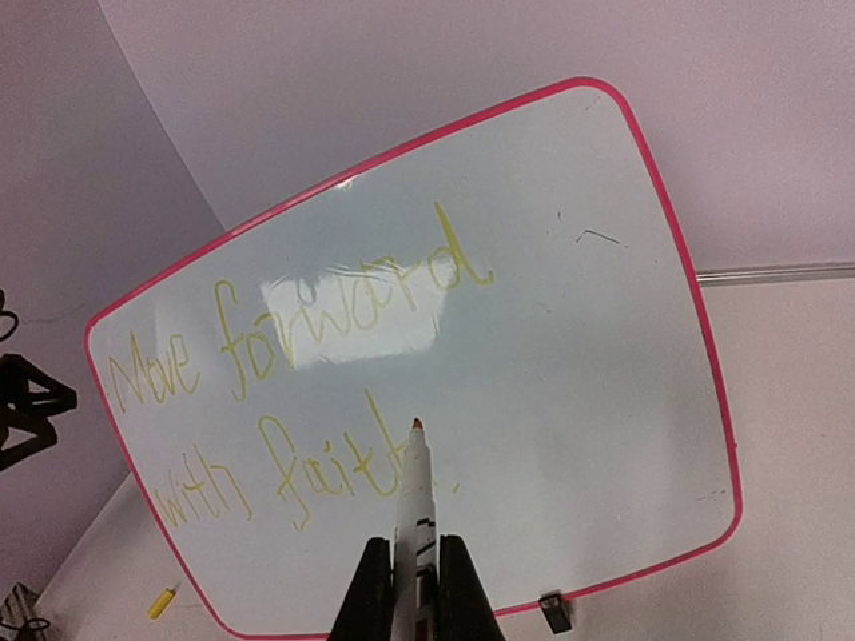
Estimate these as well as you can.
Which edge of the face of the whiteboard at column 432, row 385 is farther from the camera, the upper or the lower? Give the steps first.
Normal (right, down, forward): x=-0.16, y=0.15, z=-0.98
Result: Lower.
